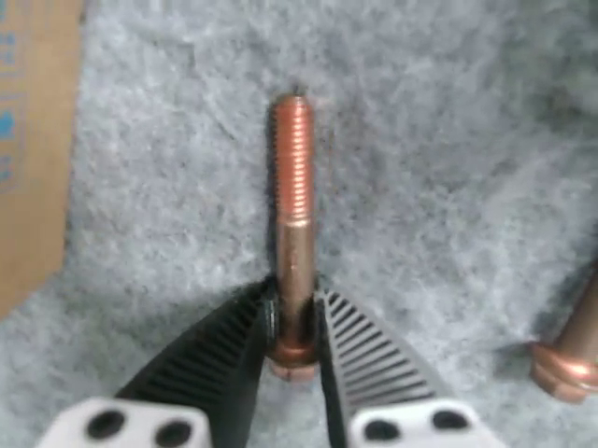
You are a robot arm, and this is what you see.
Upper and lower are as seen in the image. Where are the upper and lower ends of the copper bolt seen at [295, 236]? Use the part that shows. [293, 95] and [297, 379]
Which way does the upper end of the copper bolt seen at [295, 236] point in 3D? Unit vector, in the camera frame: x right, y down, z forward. [-0.01, -0.93, -0.38]
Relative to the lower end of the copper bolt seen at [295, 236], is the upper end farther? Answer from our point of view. No.
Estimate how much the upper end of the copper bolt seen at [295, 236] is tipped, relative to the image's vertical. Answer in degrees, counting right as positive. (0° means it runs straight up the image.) -1
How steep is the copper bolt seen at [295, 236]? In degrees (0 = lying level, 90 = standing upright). 3°.
